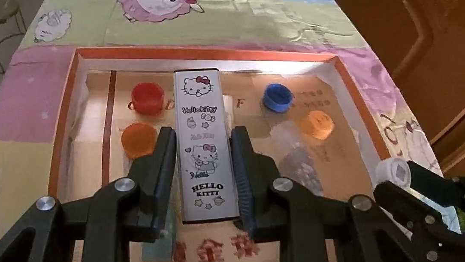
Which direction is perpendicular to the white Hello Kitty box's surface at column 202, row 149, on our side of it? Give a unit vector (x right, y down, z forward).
x=0.16, y=-0.36, z=-0.92
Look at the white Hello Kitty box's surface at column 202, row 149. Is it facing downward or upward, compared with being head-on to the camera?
up
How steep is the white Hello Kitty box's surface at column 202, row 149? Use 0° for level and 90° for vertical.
11°
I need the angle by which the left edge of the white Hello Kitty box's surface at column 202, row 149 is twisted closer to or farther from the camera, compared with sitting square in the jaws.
3° closer
